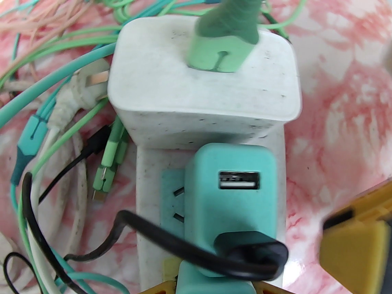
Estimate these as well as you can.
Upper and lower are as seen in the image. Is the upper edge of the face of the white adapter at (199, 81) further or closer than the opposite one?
Further.
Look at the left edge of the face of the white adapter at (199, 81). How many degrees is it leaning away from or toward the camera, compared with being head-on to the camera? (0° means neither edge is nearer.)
Toward the camera by 10°.
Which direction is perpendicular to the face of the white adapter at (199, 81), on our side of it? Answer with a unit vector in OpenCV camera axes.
x=0.15, y=-0.14, z=-0.98
